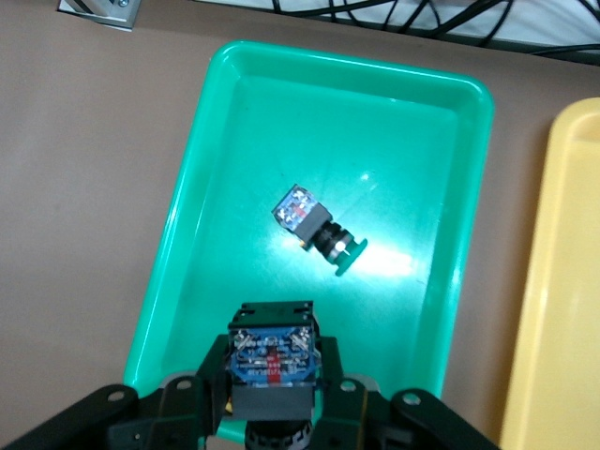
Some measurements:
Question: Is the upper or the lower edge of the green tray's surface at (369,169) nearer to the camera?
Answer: lower

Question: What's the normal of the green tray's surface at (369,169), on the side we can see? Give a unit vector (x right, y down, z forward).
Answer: x=-0.11, y=-0.13, z=-0.99

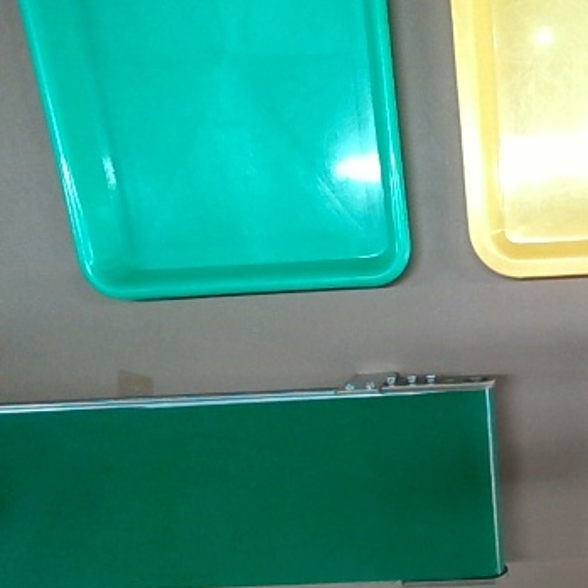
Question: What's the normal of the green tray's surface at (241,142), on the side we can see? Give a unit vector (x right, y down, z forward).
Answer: x=-0.36, y=0.09, z=-0.93

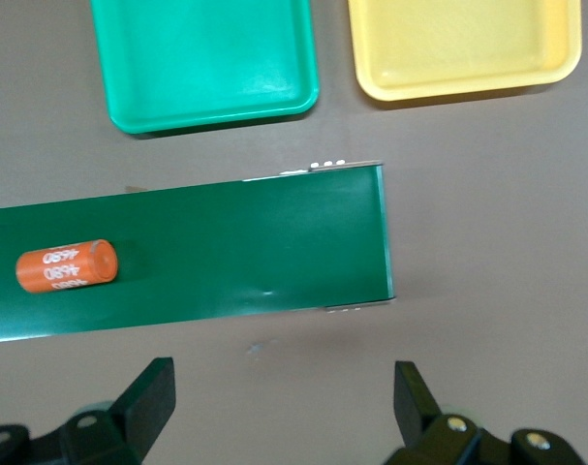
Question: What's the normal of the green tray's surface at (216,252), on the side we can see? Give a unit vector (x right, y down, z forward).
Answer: x=-0.05, y=0.07, z=-1.00

